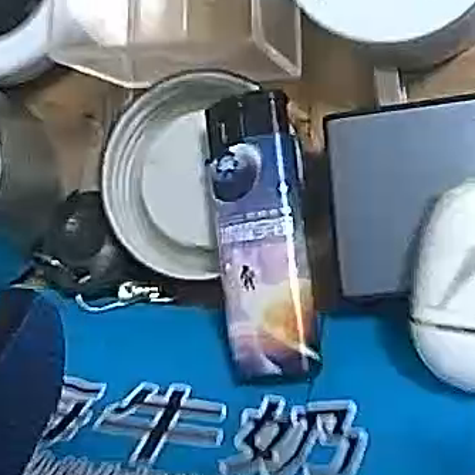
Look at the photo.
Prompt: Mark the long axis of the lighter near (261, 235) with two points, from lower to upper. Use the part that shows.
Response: (281, 379) and (243, 90)

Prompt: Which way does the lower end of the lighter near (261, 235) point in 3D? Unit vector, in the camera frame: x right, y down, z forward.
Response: (0.12, 0.98, -0.16)

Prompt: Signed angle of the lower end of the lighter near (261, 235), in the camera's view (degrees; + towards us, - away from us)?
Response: 9

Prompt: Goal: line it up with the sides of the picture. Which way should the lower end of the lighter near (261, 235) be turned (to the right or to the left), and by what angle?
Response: turn it left by 7°

